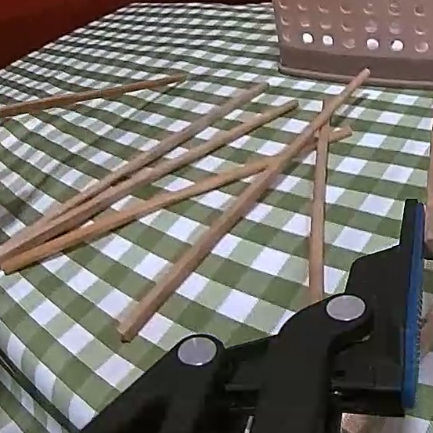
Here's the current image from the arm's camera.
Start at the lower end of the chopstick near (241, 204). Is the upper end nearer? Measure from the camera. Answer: no
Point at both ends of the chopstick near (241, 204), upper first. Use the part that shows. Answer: (369, 71) and (121, 338)
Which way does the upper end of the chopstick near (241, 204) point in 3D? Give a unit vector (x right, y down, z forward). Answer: [0.63, -0.65, 0.42]
